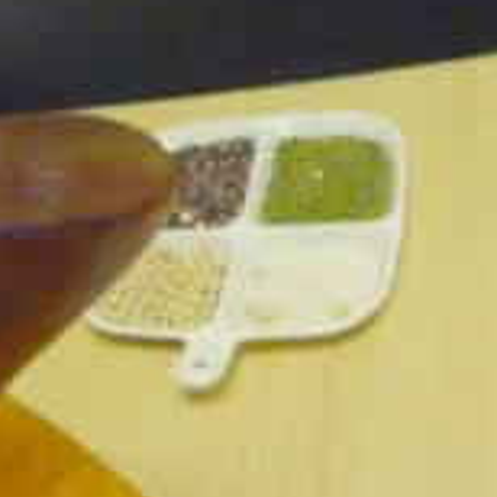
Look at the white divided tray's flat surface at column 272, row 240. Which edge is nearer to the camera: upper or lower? Lower
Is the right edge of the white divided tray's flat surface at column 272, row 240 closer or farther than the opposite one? Closer
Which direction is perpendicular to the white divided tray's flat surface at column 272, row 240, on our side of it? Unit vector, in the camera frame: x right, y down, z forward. [-0.21, -0.65, -0.73]
